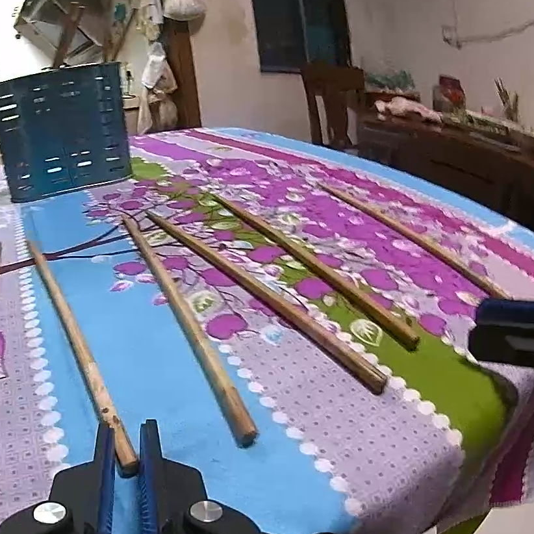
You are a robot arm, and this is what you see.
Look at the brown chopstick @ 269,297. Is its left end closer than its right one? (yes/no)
no
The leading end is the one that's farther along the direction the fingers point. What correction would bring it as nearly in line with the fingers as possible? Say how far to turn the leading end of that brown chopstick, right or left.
turn it right by 21 degrees
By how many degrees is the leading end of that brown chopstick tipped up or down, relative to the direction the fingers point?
up by 17 degrees
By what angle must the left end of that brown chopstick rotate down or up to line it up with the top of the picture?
turn it down by 37 degrees
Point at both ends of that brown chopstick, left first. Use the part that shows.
147,213 and 384,389
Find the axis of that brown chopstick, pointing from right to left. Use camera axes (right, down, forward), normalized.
(-0.62, -0.38, 0.69)
